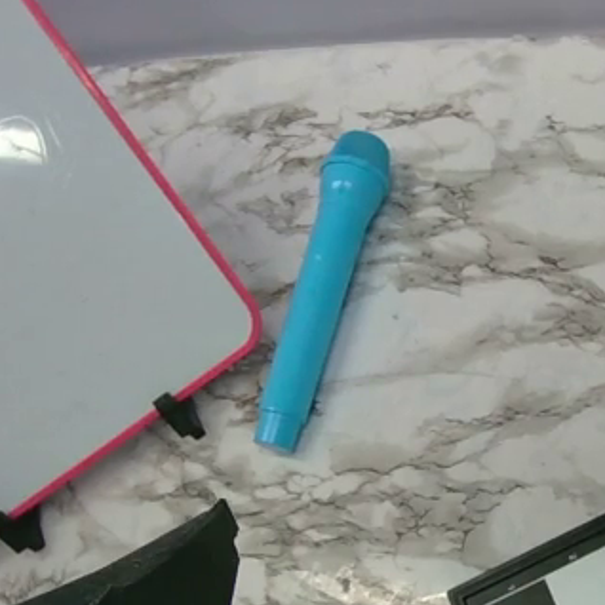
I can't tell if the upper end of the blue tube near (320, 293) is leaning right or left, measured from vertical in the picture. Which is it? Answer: Right
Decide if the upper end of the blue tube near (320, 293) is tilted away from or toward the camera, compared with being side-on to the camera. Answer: Away from the camera
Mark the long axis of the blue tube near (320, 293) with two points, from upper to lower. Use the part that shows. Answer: (372, 134) and (270, 447)
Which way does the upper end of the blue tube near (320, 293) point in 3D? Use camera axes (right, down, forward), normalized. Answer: x=0.30, y=-0.88, z=0.36
